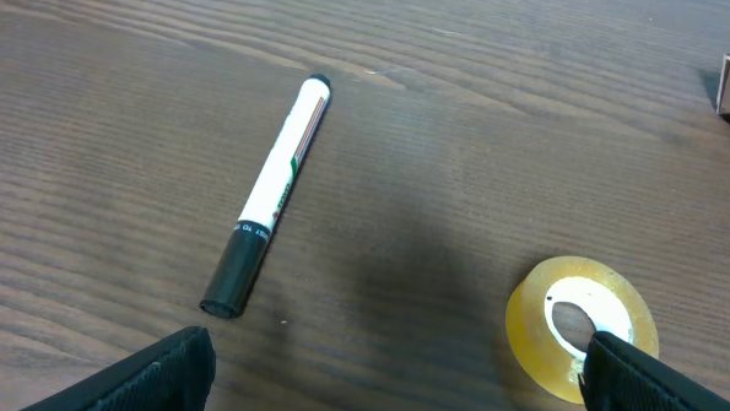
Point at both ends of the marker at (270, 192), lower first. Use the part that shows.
(217, 316) and (321, 75)

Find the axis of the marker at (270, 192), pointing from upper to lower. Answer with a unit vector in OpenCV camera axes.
(-0.22, 0.82, -0.53)

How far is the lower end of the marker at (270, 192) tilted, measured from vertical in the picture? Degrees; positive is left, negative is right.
24

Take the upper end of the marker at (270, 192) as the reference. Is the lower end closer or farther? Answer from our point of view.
Closer

